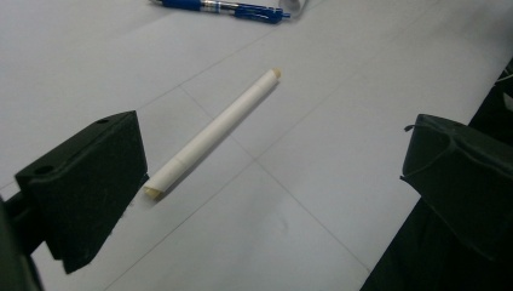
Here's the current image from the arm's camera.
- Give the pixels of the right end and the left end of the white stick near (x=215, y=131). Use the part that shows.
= (x=279, y=71) and (x=147, y=195)
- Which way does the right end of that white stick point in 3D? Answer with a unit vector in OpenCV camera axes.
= (0.60, -0.66, 0.45)
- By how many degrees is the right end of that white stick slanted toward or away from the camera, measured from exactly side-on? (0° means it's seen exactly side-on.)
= Away by 26 degrees
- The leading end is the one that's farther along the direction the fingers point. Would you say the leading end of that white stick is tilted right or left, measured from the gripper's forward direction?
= Right
